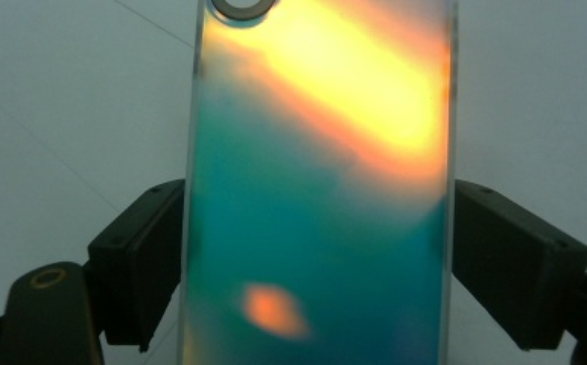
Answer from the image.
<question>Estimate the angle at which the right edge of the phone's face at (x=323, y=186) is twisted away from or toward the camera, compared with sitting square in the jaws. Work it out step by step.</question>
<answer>Normal (right, down, forward): (0.00, -0.06, -1.00)
Line between the fingertips: (1.00, 0.01, 0.04)
Result: 2 deg toward the camera</answer>
